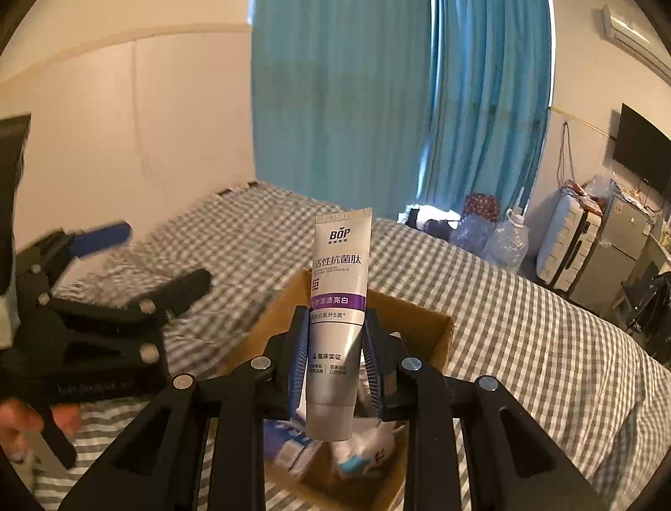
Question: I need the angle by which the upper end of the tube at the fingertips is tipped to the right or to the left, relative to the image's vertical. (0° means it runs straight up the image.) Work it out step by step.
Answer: Ends: upper [345, 206]; lower [326, 440]
Result: 5° to the right

